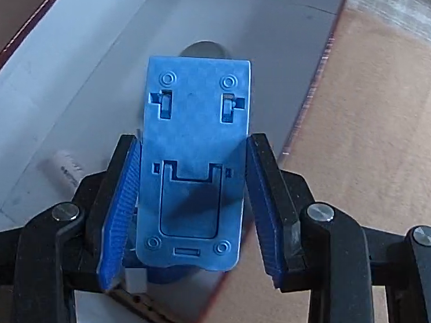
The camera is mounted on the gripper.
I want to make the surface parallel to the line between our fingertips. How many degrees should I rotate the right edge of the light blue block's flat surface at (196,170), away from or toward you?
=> Turn it 3° away from me.
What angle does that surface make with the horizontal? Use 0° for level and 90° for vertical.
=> 22°.
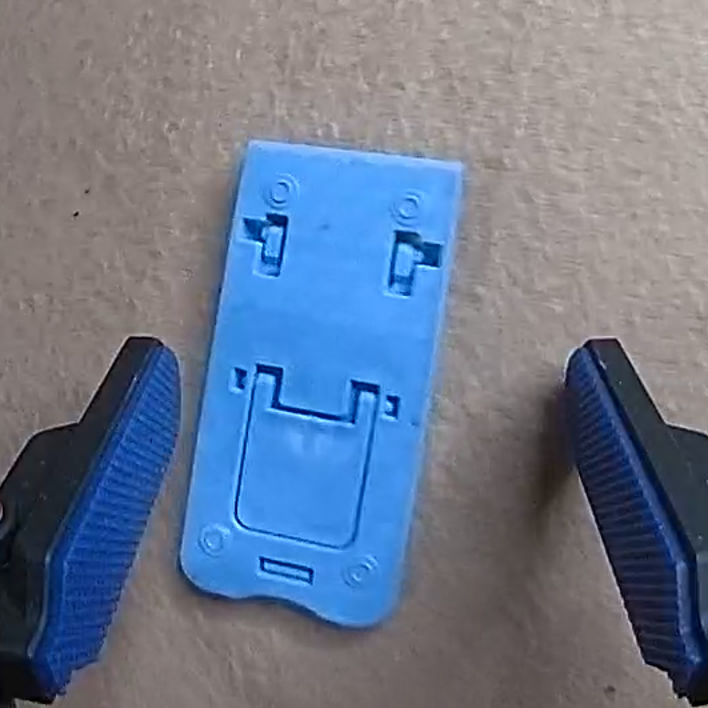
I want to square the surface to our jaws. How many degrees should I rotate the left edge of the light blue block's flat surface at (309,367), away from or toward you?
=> Turn it 9° toward me.
